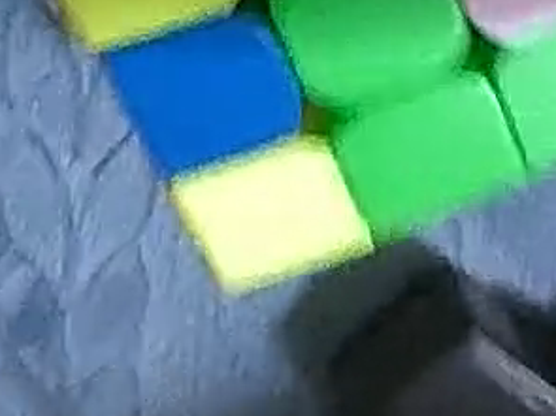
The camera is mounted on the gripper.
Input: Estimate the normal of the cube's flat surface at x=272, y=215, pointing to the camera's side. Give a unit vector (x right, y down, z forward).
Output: [0.09, 0.61, -0.79]
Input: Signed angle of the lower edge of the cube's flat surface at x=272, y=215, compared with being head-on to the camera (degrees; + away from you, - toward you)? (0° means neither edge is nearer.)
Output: 38
